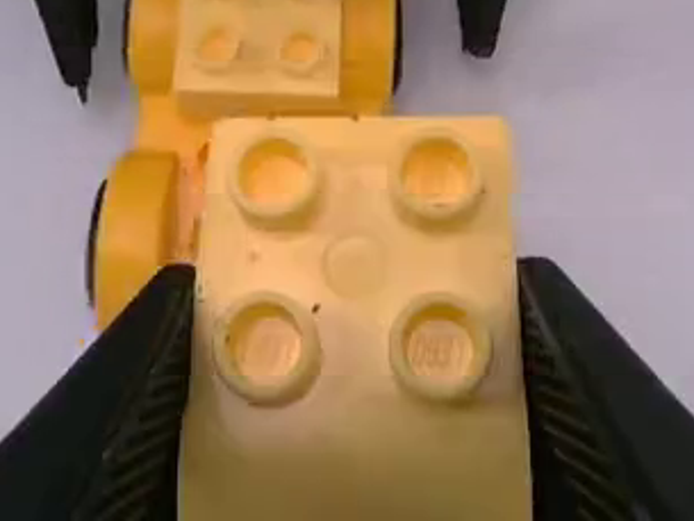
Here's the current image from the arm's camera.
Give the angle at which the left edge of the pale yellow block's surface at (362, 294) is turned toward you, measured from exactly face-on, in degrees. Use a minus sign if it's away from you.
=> 1
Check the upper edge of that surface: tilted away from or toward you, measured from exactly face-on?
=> Away
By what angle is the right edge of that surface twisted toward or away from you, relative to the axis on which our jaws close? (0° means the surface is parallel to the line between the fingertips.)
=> 1 deg away
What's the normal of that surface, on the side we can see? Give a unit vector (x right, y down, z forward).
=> (0.00, -0.23, -0.97)
